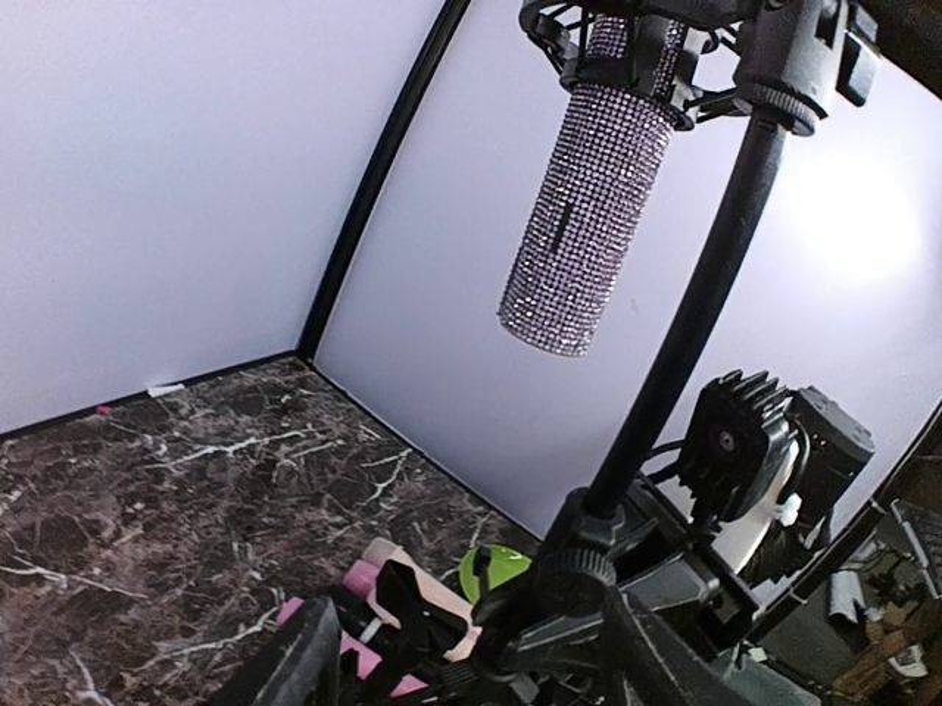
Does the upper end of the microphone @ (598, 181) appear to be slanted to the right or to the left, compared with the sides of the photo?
right
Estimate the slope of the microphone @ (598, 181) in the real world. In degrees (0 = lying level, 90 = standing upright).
80°
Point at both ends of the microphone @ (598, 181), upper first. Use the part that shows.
(652, 13) and (538, 347)
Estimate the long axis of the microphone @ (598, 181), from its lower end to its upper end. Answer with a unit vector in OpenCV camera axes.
(0.27, -0.85, -0.45)
